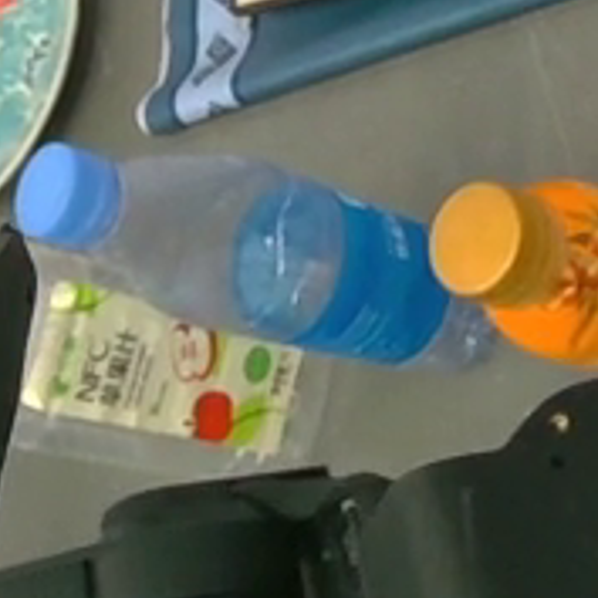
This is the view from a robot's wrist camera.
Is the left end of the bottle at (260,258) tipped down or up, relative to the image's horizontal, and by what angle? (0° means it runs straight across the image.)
18° up
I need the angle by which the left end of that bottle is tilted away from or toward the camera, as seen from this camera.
35° toward the camera
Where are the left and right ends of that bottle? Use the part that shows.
(19,181) and (498,334)
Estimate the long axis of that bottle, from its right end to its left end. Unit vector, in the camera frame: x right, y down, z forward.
(-0.77, -0.23, -0.59)
